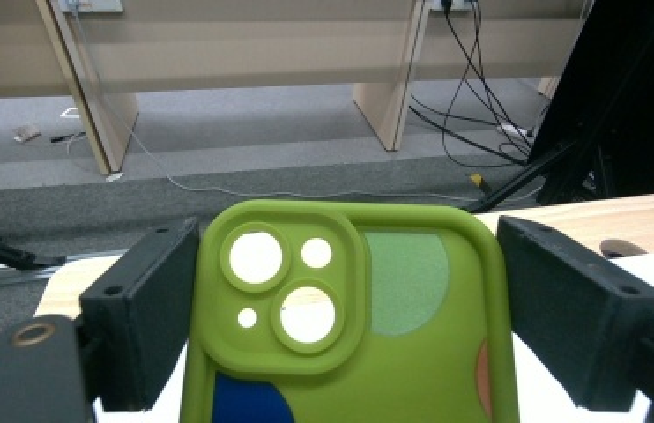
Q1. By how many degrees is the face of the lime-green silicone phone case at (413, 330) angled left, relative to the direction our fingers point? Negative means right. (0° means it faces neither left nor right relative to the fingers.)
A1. -1

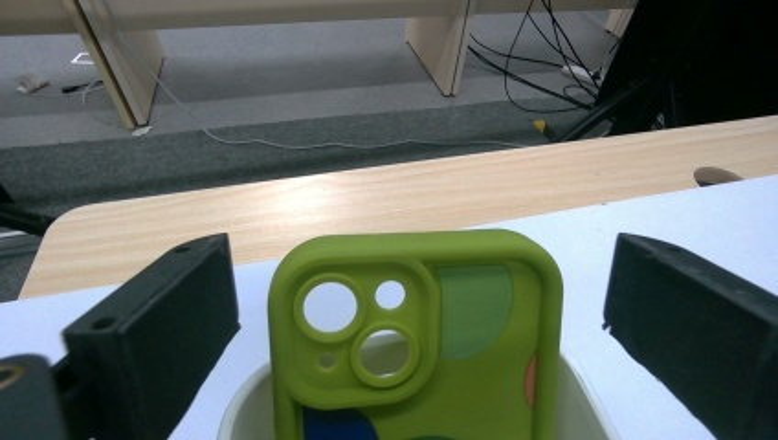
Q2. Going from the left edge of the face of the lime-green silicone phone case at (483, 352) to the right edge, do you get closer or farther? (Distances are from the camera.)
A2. farther

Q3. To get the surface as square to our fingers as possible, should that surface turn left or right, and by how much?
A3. turn it left by 8 degrees

